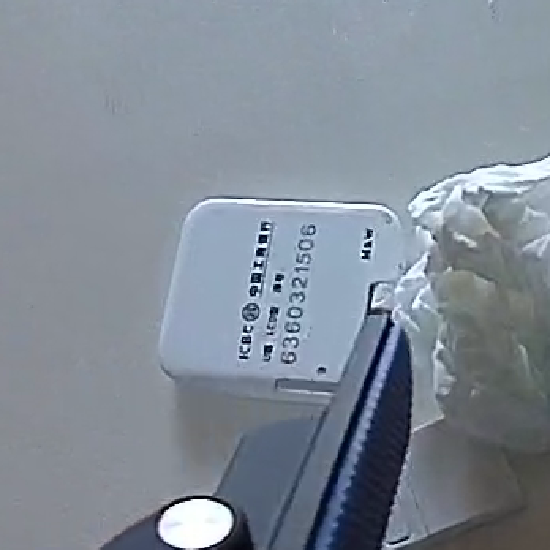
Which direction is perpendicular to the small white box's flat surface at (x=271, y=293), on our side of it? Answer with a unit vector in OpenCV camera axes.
x=-0.32, y=-0.38, z=-0.87
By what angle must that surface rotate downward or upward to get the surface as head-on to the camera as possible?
turn it downward by 23°
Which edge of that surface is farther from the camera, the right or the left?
the left edge
